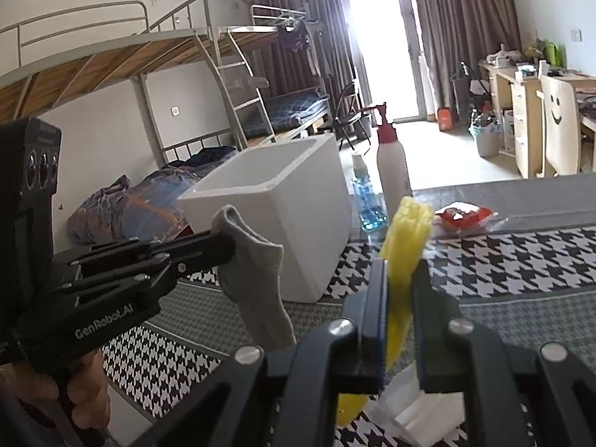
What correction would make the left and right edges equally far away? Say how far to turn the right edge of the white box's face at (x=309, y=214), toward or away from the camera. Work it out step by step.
Normal (right, down, forward): [0.84, -0.01, -0.53]
Result: Turn it toward the camera by 60°
